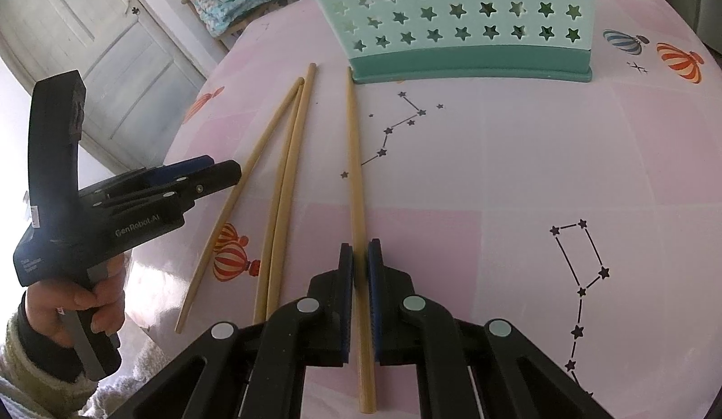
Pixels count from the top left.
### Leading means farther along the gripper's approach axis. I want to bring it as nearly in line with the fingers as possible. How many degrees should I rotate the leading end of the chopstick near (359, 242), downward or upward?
Turn it down by 40°.

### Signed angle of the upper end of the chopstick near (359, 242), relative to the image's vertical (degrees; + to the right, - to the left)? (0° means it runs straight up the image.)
-3

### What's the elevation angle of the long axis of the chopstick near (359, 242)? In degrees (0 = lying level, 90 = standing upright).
0°.

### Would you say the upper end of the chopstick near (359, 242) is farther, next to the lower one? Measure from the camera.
Yep.

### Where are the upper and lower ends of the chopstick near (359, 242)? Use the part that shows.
(350, 67) and (368, 413)

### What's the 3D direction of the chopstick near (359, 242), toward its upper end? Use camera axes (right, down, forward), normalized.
[-0.05, -0.86, 0.50]

